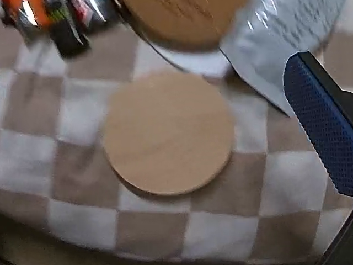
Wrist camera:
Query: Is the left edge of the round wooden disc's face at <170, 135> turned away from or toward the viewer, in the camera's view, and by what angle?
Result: Away from the viewer by 1°.
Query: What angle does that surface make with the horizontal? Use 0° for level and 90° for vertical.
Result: 6°.
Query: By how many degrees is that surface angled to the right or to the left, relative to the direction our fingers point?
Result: To the left by 8°.
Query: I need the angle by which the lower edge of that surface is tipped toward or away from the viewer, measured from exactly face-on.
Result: Away from the viewer by 6°.
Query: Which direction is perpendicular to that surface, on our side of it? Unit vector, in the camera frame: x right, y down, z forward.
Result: x=0.00, y=0.09, z=-1.00
